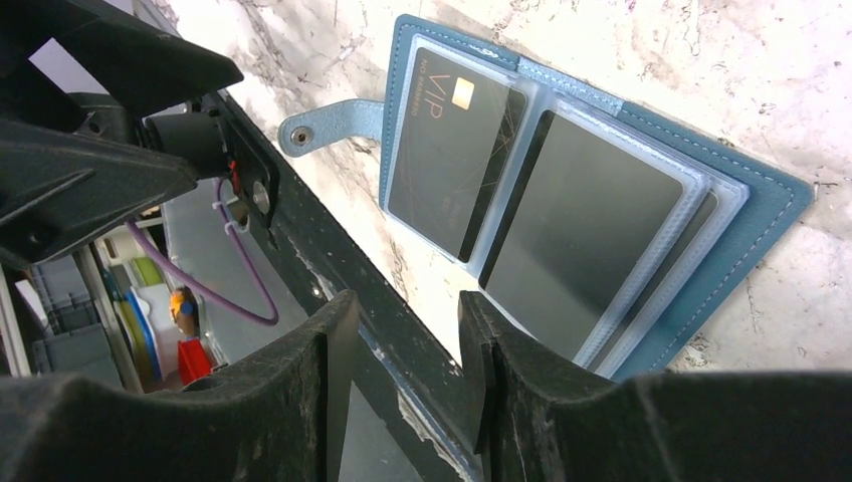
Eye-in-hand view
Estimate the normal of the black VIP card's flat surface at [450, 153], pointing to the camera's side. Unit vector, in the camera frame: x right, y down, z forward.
(-0.63, 0.38, -0.67)
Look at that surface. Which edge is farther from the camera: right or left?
Left
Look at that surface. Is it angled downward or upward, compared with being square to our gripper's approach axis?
Up
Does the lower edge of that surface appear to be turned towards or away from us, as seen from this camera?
Away
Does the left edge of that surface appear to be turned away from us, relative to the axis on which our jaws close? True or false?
True
